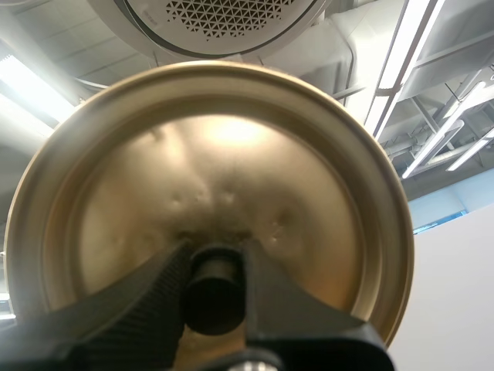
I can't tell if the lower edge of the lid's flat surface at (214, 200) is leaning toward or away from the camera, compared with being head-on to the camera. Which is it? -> Away from the camera
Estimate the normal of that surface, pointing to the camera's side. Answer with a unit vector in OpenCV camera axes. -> [0.00, 0.13, -0.99]
